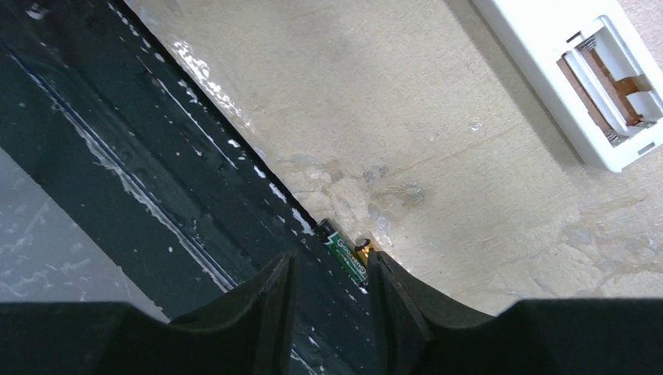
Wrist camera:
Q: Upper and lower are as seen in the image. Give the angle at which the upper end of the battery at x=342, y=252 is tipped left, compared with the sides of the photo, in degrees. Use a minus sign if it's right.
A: 37
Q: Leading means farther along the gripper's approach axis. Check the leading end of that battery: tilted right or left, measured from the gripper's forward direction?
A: left
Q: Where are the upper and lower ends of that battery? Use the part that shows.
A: x=319, y=222 and x=365, y=283
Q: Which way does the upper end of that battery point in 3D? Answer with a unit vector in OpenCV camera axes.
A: [-0.60, -0.80, -0.02]
